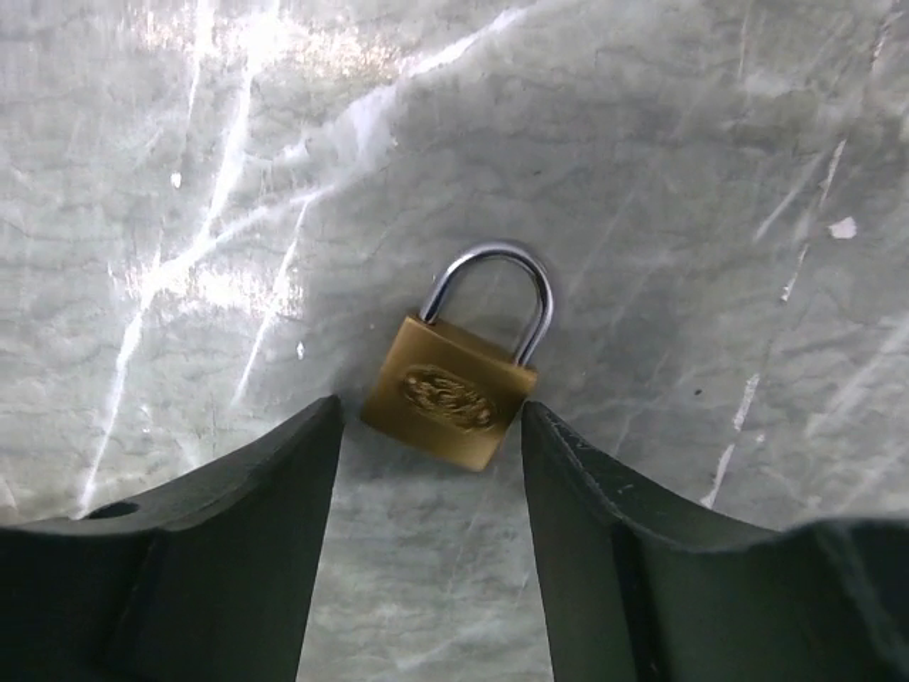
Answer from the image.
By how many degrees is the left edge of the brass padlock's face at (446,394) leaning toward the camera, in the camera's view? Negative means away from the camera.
2
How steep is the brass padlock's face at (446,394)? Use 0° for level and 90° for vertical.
3°
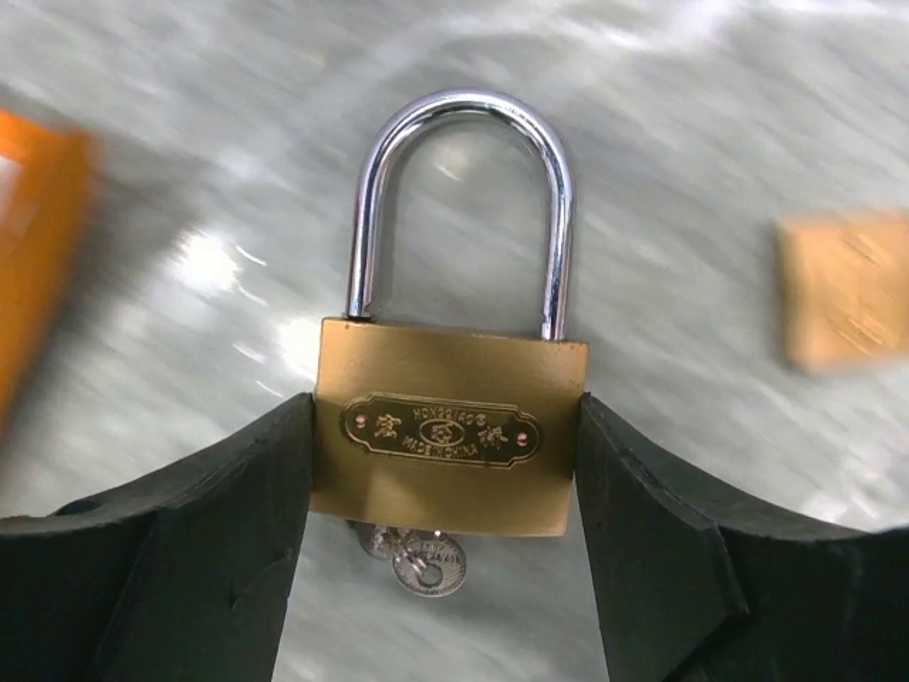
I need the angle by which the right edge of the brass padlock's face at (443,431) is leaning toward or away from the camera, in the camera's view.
toward the camera by 3°
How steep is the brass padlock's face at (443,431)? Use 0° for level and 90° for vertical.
3°
